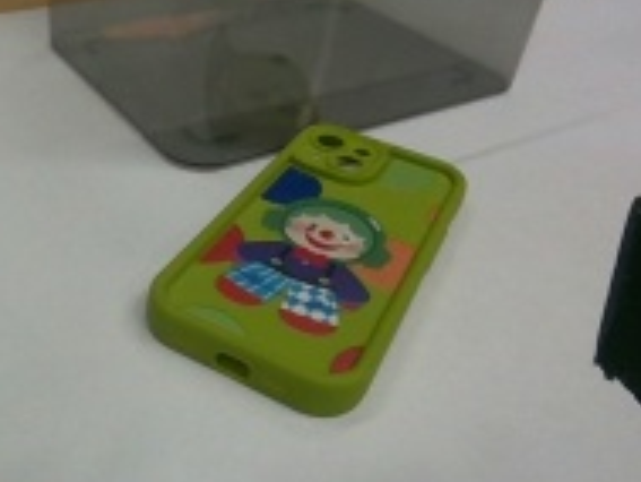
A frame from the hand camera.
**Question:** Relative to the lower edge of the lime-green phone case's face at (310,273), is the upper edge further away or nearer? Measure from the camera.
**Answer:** further away

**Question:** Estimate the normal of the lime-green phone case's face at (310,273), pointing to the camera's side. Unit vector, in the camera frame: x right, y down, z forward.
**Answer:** x=0.18, y=-0.79, z=-0.59

